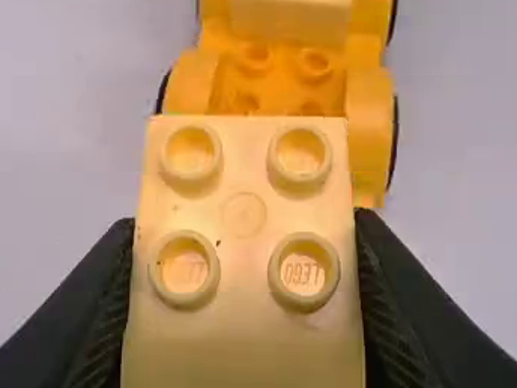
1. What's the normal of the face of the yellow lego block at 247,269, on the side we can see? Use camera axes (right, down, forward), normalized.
(0.00, -0.24, -0.97)
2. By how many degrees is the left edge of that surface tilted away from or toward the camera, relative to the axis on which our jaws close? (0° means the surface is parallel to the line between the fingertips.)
Away by 1°
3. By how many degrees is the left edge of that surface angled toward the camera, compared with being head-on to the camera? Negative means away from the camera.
-1
